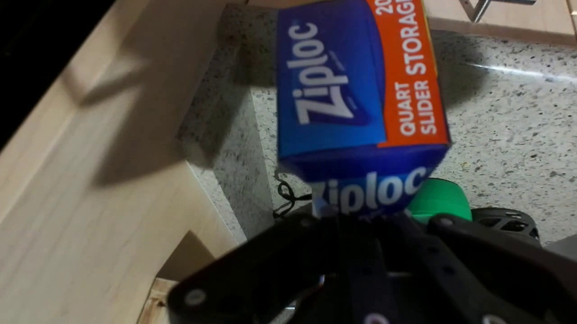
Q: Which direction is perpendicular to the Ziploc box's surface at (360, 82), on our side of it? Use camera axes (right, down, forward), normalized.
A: (-0.07, -0.32, -0.95)
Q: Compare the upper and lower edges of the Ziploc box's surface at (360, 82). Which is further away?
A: The upper edge.
